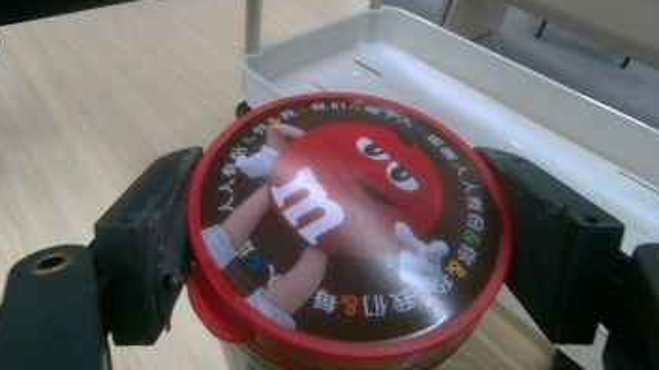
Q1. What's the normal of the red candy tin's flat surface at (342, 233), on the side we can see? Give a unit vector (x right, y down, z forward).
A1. [0.11, -0.59, -0.80]

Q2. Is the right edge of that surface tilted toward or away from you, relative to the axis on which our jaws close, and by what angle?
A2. Away from me by 2°

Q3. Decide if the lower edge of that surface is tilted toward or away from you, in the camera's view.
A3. Toward me

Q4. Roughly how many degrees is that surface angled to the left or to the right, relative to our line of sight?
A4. To the right by 9°

